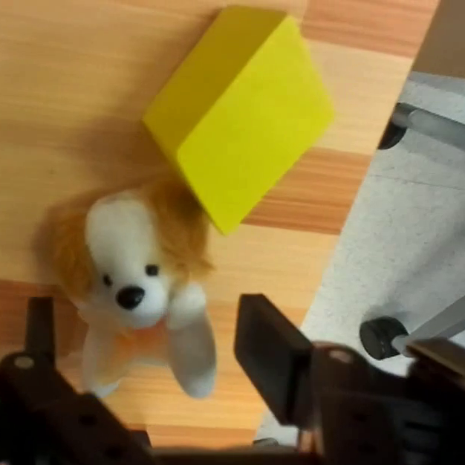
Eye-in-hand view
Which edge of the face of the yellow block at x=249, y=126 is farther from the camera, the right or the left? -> Right
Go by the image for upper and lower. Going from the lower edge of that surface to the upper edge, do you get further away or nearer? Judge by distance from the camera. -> Nearer
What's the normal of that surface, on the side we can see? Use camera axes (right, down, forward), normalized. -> x=0.39, y=0.42, z=-0.82
